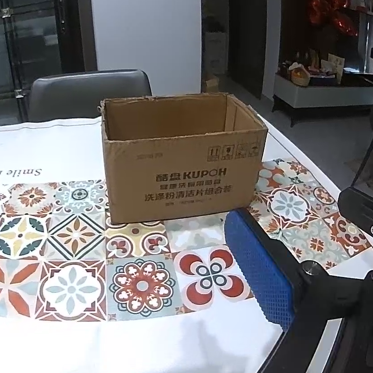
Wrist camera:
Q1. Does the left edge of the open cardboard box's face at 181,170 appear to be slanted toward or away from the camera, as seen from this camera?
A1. toward the camera

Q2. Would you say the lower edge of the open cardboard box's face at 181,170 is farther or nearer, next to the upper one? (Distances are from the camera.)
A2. farther

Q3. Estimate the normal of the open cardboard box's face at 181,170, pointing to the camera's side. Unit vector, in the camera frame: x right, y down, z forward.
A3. [0.24, 0.64, -0.73]

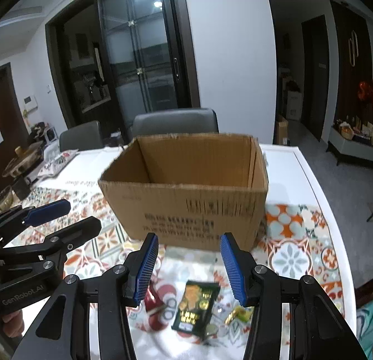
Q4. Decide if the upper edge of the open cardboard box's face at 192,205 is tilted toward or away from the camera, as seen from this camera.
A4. toward the camera

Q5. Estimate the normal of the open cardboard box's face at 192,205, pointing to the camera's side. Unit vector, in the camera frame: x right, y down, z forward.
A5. [-0.23, 0.63, -0.74]

